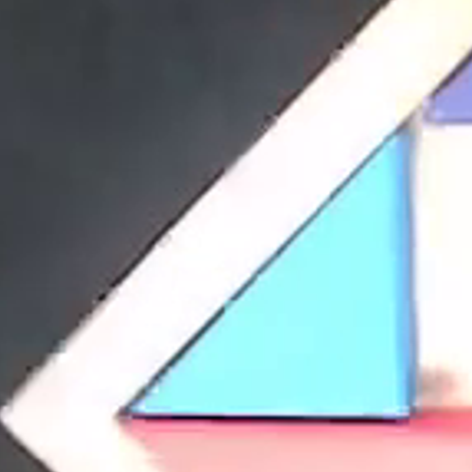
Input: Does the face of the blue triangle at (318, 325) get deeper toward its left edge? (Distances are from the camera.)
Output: Yep.
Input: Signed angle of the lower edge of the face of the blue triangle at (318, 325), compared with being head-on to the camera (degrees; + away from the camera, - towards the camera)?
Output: 10
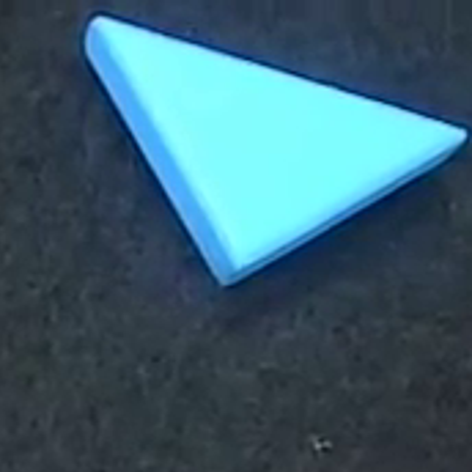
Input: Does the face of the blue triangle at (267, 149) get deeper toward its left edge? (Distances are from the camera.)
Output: Nope.
